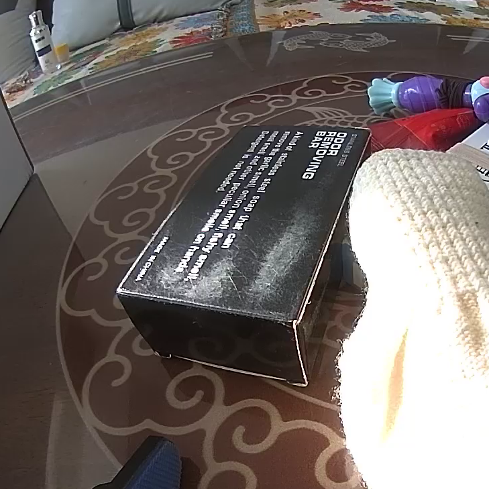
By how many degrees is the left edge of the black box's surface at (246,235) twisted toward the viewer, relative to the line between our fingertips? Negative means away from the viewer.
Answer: -1
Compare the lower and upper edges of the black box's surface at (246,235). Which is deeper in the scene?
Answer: The upper edge.
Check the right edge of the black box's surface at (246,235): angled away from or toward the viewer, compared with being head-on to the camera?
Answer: Toward the viewer.
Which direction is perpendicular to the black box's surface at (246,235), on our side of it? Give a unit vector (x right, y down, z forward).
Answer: (-0.19, -0.73, -0.66)
